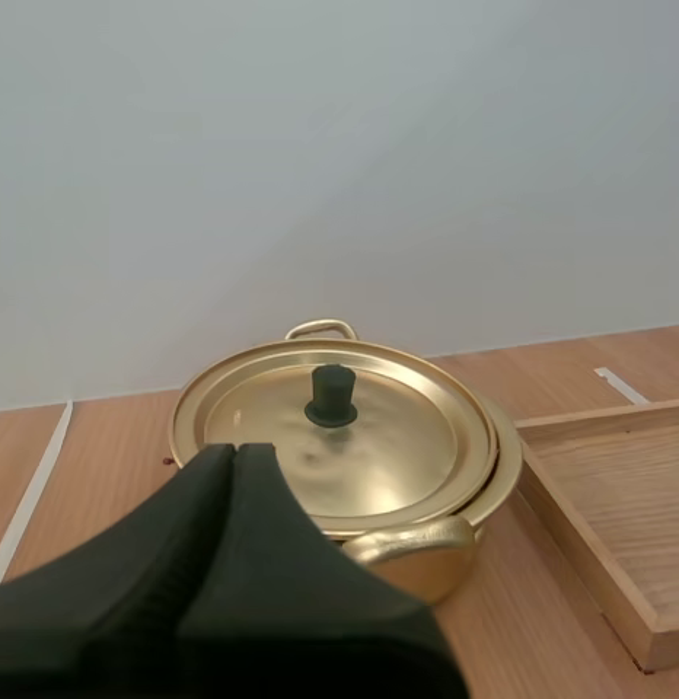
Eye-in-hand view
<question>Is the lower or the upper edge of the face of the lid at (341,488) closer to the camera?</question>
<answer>the lower edge</answer>
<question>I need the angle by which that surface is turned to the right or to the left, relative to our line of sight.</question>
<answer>7 degrees to the right</answer>
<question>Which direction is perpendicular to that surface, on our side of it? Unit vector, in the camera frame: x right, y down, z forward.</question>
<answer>[0.07, -0.88, -0.46]</answer>
